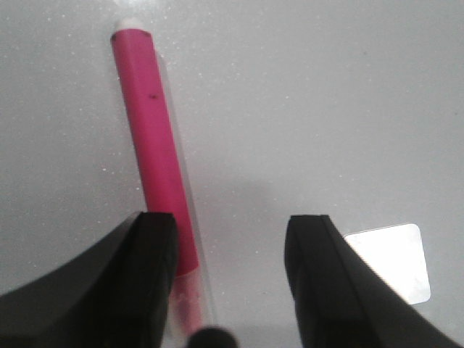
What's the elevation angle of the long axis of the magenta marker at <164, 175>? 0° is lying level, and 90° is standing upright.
4°
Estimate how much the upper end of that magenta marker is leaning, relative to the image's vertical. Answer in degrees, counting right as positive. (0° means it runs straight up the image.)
-15
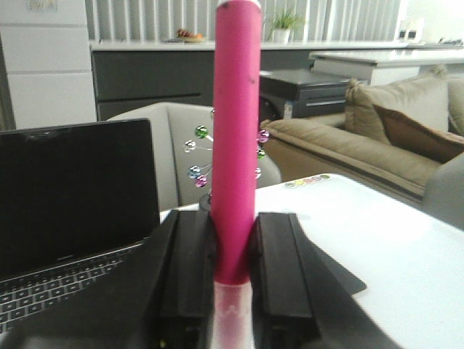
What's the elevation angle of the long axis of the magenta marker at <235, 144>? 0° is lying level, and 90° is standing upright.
74°
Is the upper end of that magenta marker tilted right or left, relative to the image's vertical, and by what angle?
right by 2°
